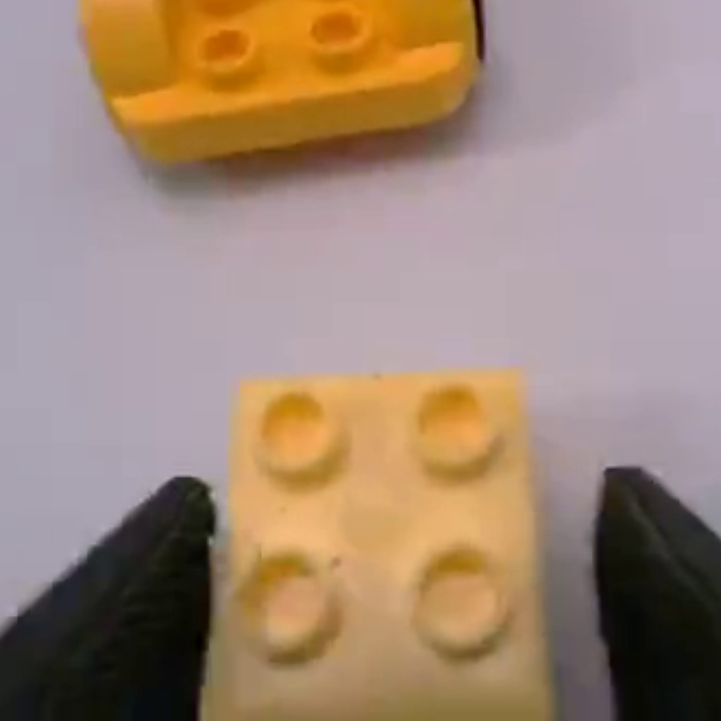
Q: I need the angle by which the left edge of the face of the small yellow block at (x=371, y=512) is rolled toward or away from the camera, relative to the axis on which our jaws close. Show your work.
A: Normal (right, down, forward): (-0.07, -0.37, -0.93)
Line between the fingertips: (1.00, 0.00, -0.06)
Result: away from the camera by 1 degree
